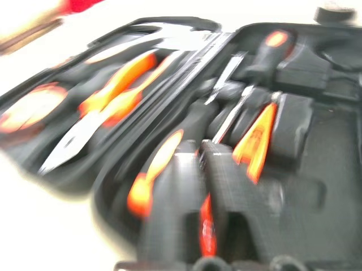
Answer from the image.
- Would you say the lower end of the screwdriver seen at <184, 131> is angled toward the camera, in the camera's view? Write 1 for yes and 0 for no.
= 1
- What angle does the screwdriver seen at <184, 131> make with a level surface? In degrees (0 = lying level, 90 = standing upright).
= 2°
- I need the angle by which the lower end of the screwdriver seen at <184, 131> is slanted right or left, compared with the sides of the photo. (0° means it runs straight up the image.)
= 38° left
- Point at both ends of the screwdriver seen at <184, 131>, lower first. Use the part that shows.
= <124, 207> and <245, 53>
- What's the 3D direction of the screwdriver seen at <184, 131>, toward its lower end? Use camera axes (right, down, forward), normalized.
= x=-0.50, y=0.64, z=-0.59
